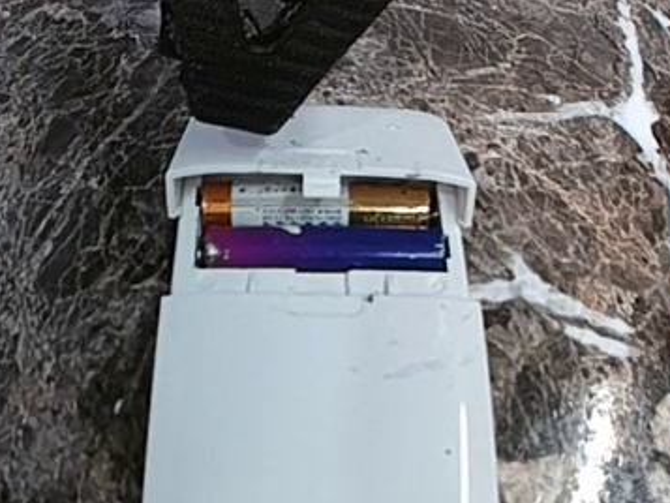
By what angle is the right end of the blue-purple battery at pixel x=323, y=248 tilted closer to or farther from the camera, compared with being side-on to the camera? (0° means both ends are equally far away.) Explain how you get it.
Ends: right x=446, y=252; left x=199, y=248
Axis, left to right (right, down, forward): (1.00, 0.01, 0.04)
Result: farther by 1°
